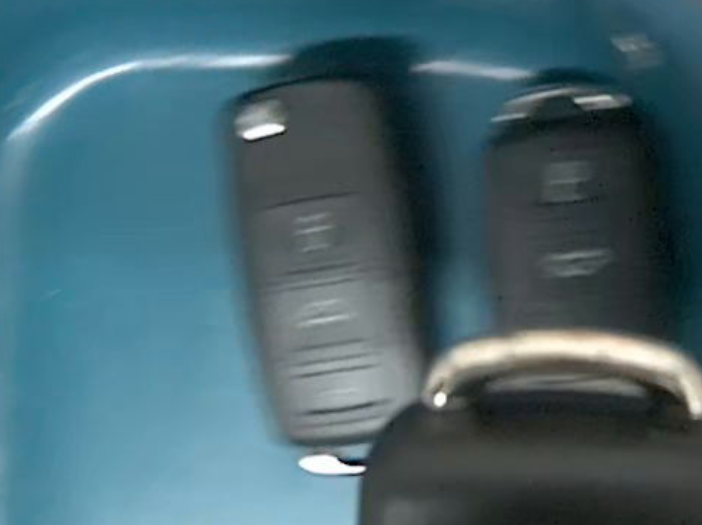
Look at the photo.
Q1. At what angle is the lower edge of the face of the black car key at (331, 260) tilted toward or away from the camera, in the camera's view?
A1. away by 8°

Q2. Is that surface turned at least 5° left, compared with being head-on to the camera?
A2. yes

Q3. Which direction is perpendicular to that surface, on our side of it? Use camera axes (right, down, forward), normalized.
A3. (-0.29, 0.13, -0.95)

